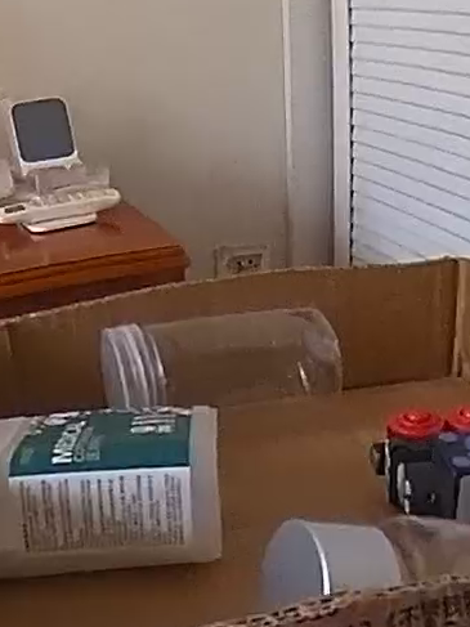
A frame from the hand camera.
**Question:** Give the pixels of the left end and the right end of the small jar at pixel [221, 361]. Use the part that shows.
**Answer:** [102, 377] and [340, 349]

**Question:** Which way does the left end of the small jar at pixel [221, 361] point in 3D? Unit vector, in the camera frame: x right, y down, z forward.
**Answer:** [-0.95, 0.10, -0.30]

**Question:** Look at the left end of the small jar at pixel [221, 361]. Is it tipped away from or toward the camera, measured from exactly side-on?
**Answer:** toward the camera

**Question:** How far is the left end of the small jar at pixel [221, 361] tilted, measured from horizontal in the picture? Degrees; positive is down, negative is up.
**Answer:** 7

